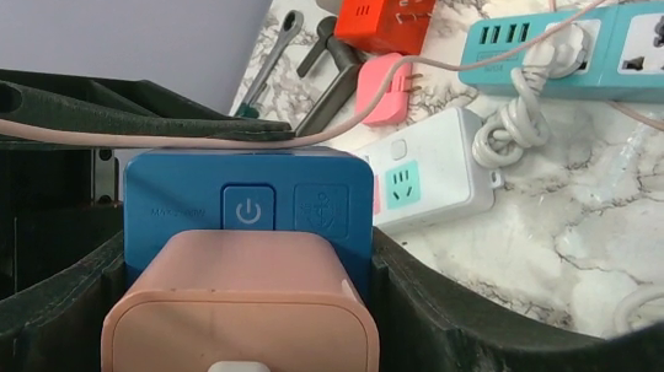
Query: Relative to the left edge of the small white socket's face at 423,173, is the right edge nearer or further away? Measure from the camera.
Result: nearer
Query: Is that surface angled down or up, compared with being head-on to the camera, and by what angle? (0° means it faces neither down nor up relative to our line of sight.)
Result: 14 deg up
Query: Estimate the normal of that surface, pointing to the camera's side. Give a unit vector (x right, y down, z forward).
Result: [-0.75, -0.18, -0.64]
